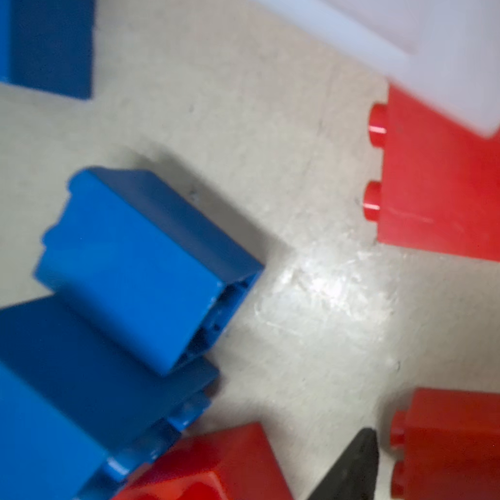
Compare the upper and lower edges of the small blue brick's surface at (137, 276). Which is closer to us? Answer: the upper edge
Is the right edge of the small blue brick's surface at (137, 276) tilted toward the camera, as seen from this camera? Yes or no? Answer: yes
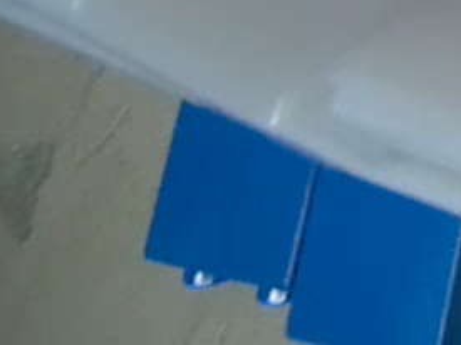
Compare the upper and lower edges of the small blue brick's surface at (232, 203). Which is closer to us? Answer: the upper edge
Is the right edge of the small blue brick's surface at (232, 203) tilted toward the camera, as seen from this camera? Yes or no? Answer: yes
